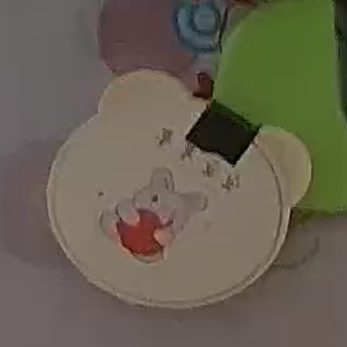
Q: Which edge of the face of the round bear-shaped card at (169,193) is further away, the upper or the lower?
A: lower
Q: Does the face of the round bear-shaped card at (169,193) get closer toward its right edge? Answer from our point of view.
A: yes
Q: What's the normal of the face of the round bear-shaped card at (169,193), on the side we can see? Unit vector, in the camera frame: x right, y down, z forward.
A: (-0.17, 0.21, -0.96)
